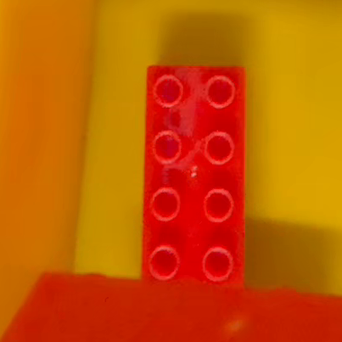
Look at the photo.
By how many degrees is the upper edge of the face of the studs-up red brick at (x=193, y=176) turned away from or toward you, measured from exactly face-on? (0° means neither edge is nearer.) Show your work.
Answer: Normal (right, down, forward): (-0.06, 0.07, -1.00)
Result: 4 degrees toward
